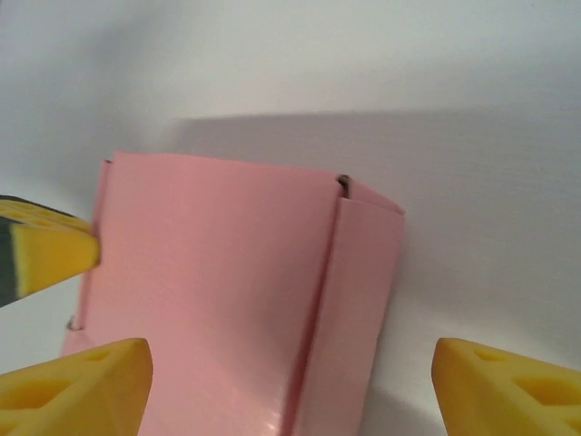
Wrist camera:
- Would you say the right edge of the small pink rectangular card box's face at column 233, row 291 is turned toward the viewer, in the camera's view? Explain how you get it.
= Normal (right, down, forward): (-0.62, -0.09, -0.78)
Result: yes
